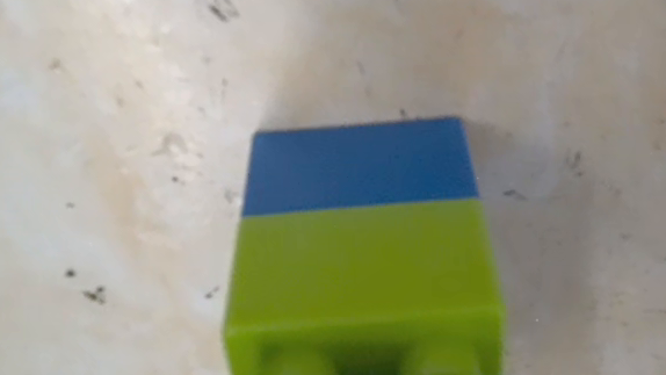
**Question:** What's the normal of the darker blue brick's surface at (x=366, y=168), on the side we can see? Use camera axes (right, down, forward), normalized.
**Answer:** (-0.07, -0.78, -0.62)

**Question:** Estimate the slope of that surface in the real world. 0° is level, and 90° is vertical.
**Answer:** 88°.

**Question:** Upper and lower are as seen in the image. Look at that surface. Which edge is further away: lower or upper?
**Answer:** The upper edge.

